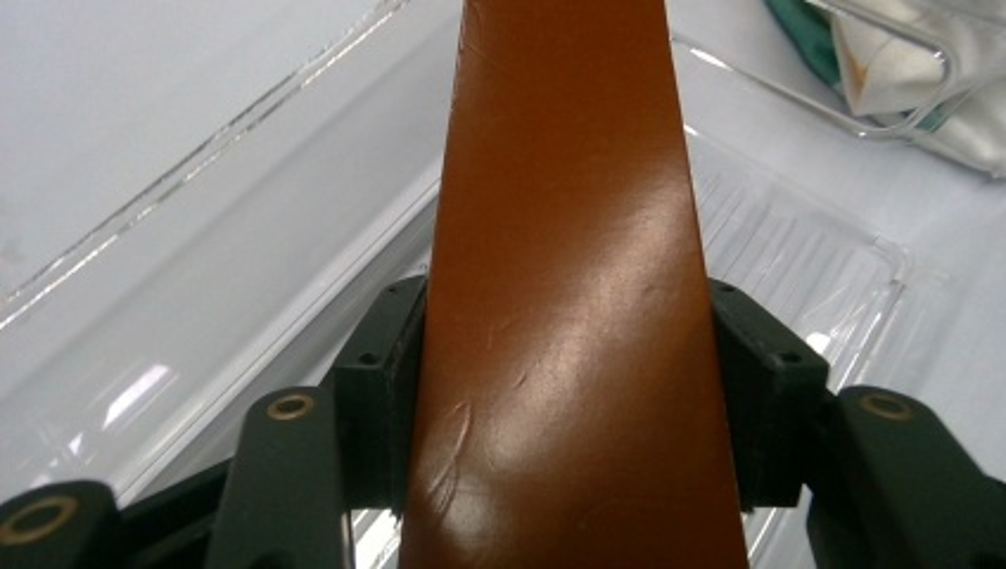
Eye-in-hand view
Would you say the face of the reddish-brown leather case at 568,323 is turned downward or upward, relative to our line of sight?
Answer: upward
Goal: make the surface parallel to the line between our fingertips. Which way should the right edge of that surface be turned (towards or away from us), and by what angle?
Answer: turn it 2 degrees away from us
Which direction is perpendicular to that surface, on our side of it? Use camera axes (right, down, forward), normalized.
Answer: [-0.03, -0.40, -0.92]
